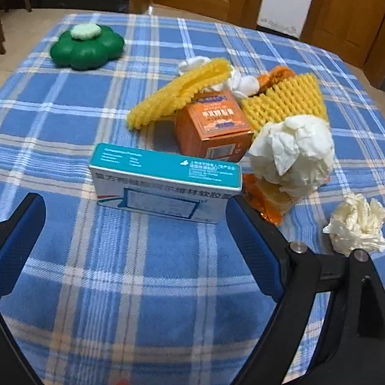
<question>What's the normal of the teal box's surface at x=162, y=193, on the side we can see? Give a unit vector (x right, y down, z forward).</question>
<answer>(-0.07, 0.85, -0.52)</answer>
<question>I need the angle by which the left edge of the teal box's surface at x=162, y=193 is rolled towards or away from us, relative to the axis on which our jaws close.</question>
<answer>12° away</answer>
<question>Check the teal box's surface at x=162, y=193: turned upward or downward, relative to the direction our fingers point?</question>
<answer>down</answer>
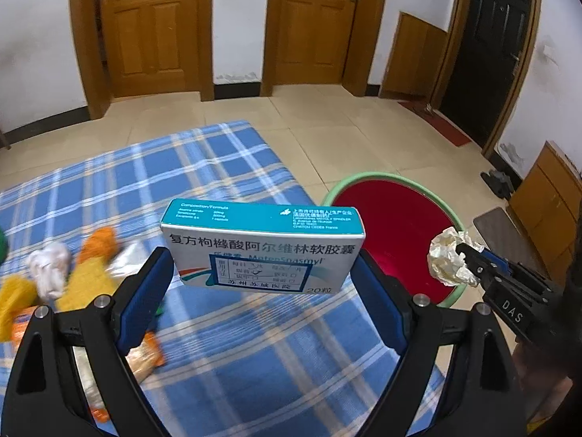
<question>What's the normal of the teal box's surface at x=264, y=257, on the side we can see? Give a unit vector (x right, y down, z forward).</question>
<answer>(0.03, 0.68, -0.73)</answer>
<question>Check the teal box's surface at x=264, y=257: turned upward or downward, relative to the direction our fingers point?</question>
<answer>down</answer>
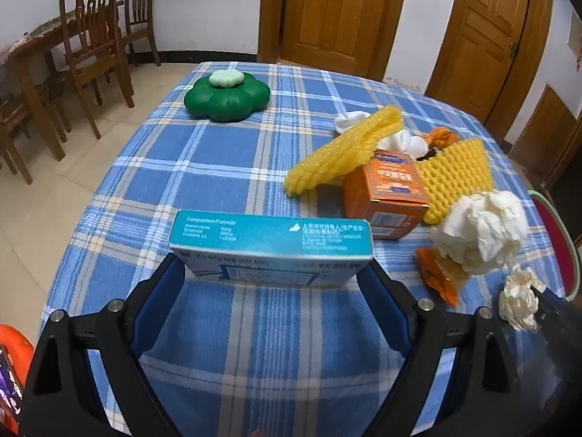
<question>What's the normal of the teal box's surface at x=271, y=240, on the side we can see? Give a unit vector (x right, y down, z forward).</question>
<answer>(0.08, -0.47, -0.88)</answer>
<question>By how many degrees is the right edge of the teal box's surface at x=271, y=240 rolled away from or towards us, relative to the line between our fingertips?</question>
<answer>0°</answer>
